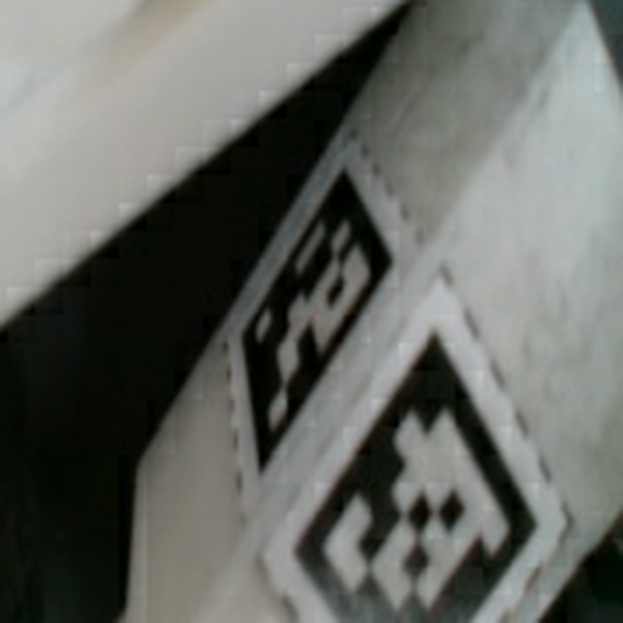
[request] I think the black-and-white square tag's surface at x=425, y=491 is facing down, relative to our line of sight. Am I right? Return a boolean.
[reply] True
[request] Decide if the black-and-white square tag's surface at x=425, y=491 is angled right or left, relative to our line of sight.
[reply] Right
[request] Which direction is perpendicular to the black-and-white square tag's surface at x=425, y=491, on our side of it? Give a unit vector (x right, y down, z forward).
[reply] [0.22, 0.40, -0.89]
